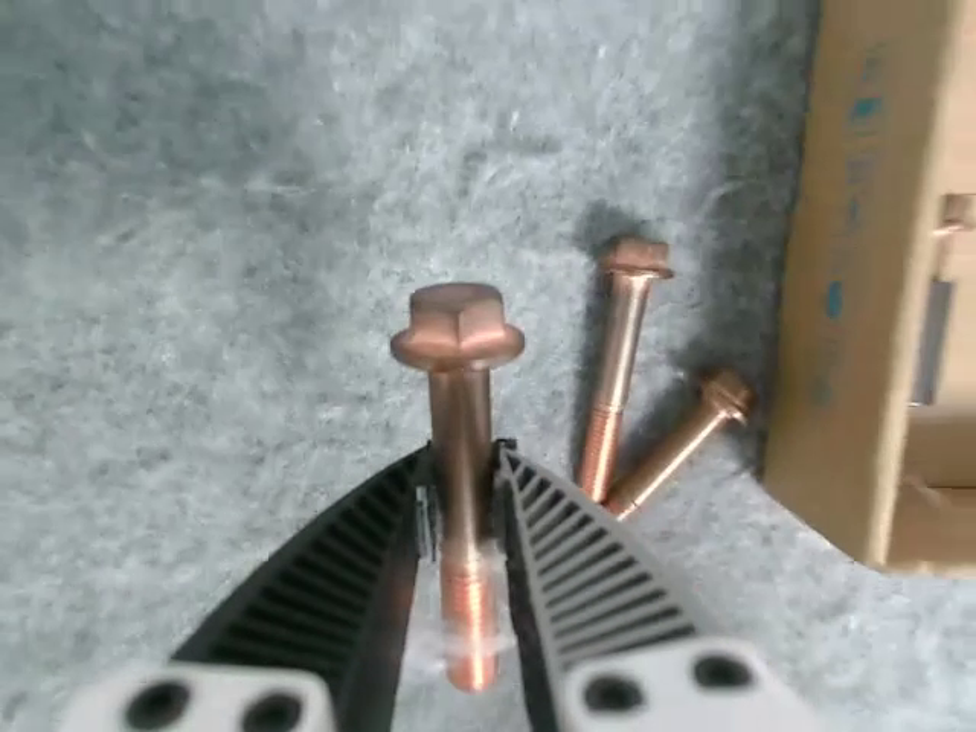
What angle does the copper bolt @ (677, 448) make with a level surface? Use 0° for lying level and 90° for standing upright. 8 deg
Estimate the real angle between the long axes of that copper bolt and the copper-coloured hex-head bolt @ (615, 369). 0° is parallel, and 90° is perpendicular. 32 deg
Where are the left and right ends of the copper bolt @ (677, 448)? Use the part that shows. (611, 512) and (744, 381)
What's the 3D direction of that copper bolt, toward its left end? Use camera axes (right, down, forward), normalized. [-0.65, 0.73, 0.21]
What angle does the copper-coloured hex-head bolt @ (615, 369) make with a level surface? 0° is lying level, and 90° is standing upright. 4 deg
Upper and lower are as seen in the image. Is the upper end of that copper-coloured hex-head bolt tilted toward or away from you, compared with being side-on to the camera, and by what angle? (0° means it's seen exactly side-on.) toward me by 12 deg
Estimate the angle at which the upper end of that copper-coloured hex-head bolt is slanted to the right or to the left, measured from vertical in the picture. to the right by 11 deg
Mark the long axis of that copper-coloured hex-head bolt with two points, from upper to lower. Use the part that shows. (640, 237) and (590, 499)
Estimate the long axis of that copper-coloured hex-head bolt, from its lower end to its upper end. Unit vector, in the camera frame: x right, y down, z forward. [0.14, -0.96, -0.22]
